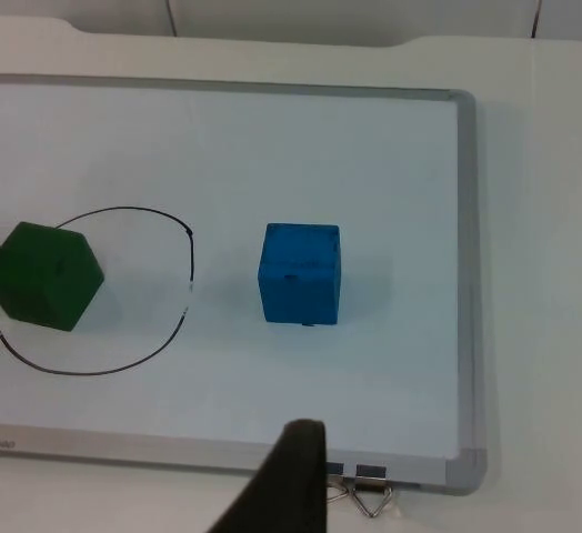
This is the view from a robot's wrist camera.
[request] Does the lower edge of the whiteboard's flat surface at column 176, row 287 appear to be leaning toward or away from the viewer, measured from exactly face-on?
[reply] toward the viewer
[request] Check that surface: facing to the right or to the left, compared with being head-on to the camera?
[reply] to the left
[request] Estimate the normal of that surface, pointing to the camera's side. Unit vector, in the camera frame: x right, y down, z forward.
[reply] (-0.10, -0.66, -0.74)
